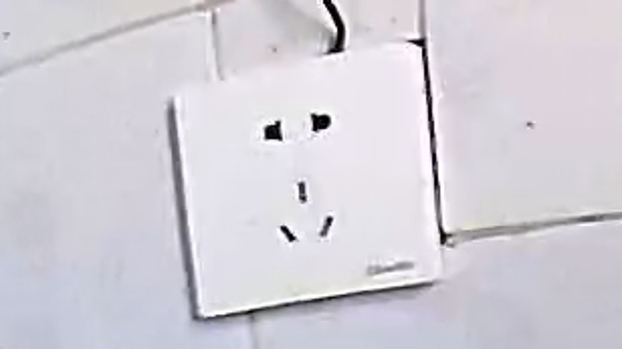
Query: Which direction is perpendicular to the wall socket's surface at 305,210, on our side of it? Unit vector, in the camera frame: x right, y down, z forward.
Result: [-0.42, -0.10, -0.90]
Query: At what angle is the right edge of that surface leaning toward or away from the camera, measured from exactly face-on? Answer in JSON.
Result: {"direction": "toward", "degrees": 25}
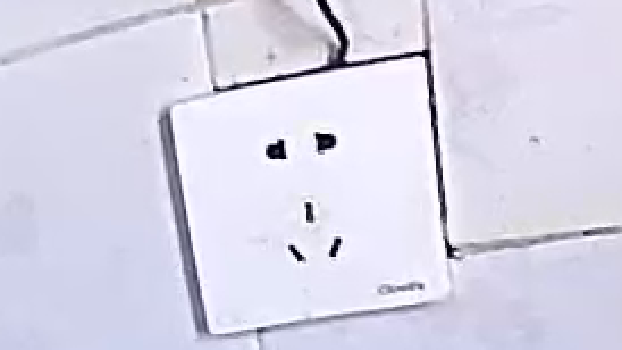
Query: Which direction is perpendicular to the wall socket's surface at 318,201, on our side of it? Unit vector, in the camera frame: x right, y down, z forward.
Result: [-0.27, 0.20, -0.94]
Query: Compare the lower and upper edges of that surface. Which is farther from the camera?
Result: Lower
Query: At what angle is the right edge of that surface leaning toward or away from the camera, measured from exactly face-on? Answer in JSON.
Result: {"direction": "toward", "degrees": 16}
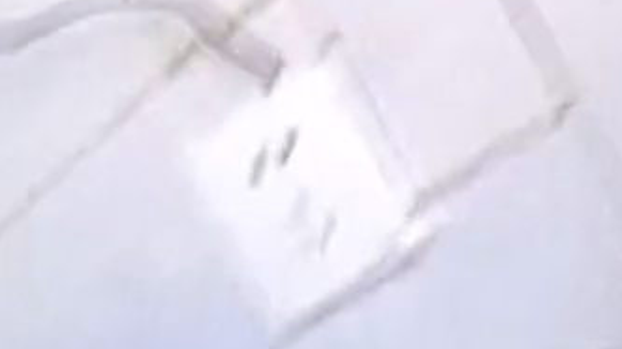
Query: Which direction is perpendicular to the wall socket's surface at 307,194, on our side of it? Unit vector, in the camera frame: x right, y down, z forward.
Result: [-0.53, 0.27, -0.81]
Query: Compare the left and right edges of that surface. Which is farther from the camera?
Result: Left
